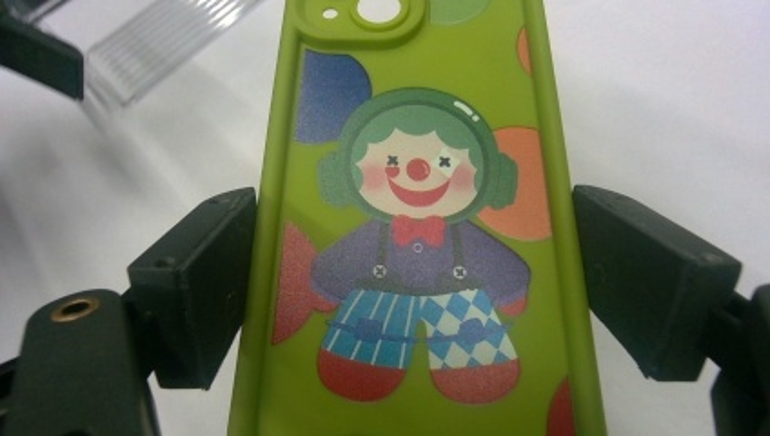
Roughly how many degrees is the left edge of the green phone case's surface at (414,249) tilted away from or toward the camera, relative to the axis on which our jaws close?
Away from the camera by 3 degrees.
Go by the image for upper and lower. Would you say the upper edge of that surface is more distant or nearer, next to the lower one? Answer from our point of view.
More distant.
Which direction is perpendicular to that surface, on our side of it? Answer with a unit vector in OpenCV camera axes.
[-0.05, -0.32, -0.95]
